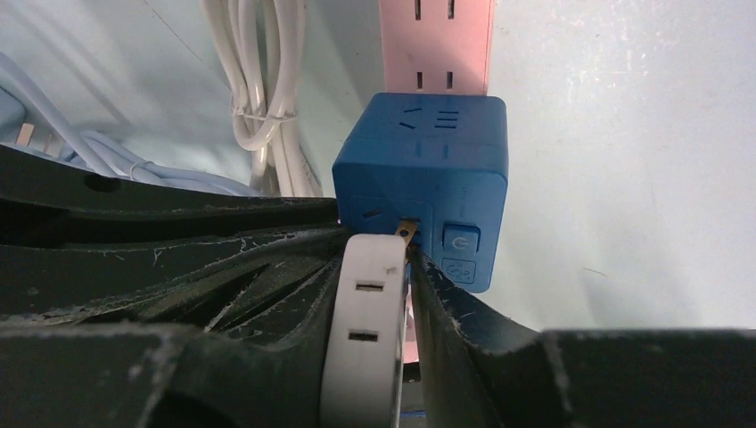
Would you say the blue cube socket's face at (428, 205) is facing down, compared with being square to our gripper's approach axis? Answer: No
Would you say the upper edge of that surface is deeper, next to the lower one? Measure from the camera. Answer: No
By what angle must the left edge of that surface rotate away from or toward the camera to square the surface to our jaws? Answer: Turn it toward the camera by 12°
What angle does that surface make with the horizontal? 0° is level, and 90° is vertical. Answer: 3°
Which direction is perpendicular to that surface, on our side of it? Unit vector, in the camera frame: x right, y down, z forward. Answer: x=-0.22, y=0.58, z=-0.78
